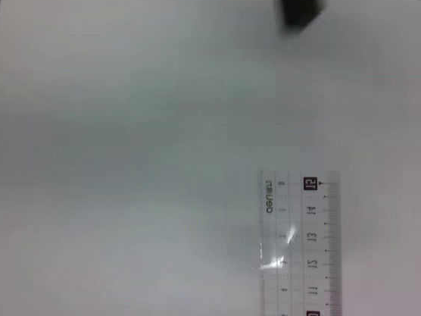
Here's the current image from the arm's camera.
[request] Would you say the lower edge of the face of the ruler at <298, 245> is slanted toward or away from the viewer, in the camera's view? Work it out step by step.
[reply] Normal (right, down, forward): (0.09, -0.36, -0.93)
Result: Toward
